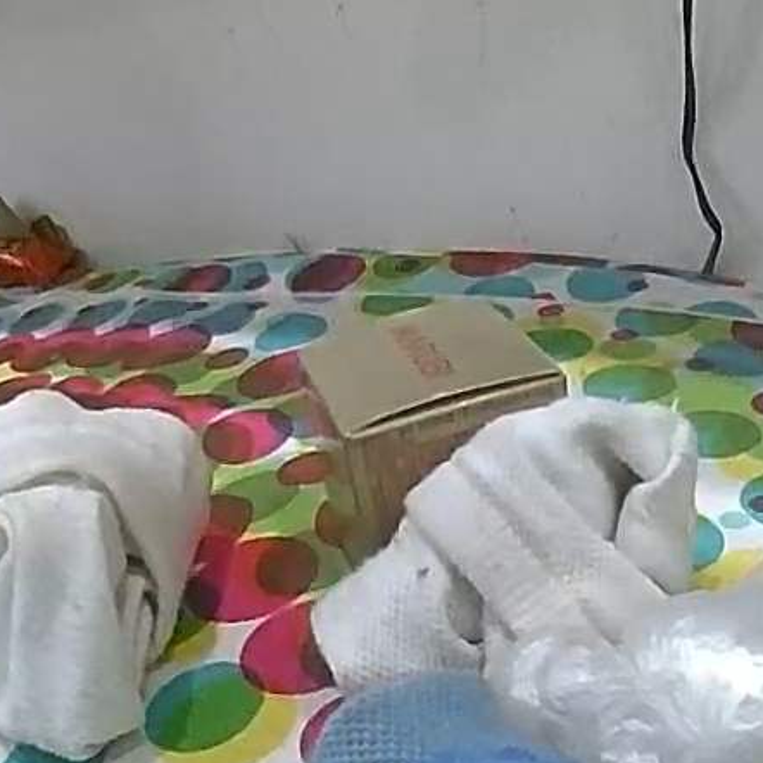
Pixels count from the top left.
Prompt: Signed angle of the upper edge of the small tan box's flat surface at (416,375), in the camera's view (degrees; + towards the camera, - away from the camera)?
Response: -63

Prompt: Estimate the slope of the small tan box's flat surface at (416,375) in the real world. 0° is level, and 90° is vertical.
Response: 2 deg.

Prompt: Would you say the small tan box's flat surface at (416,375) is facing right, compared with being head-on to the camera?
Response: Nope.

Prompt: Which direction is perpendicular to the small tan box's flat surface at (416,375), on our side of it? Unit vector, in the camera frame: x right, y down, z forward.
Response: x=-0.20, y=-0.87, z=-0.45

